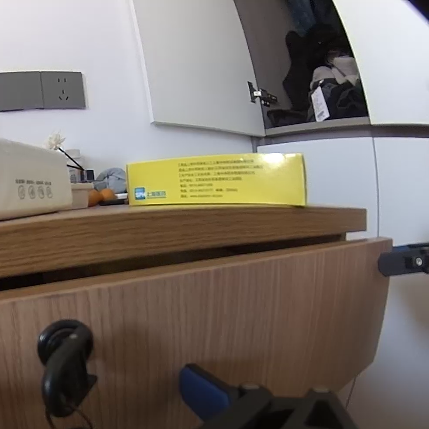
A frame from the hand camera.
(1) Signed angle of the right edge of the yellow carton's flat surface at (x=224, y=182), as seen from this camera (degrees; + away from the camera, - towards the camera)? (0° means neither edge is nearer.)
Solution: -16
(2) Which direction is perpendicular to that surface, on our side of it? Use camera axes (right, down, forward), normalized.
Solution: [-0.31, 0.05, -0.95]
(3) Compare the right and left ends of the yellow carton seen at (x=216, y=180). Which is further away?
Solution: the left end
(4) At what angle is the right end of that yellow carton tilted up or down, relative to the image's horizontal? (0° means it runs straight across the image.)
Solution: 2 degrees up
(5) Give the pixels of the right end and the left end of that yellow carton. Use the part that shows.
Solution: (x=305, y=180) and (x=127, y=186)
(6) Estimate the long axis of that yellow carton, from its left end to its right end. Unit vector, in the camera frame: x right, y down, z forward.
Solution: [0.95, -0.01, -0.31]
